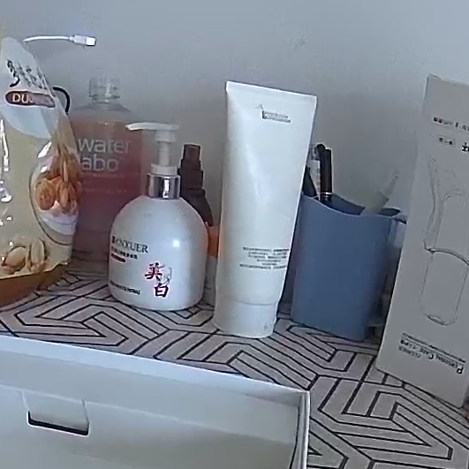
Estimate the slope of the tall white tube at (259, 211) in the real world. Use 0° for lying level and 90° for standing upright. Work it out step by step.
Ends: upper (270, 87); lower (242, 336)
Axis, lower to upper (right, down, forward): x=0.13, y=-0.98, z=-0.14
Up: x=0.13, y=-0.97, z=-0.22
Result: 86 degrees
